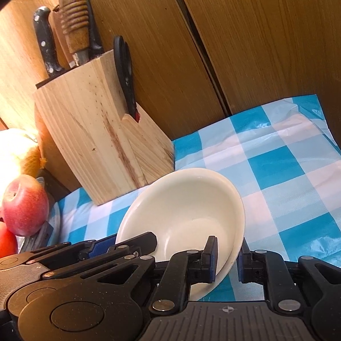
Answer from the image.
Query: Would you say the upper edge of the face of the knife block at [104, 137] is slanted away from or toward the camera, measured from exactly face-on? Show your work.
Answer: Normal (right, down, forward): x=-0.01, y=0.64, z=-0.76
Result: toward the camera
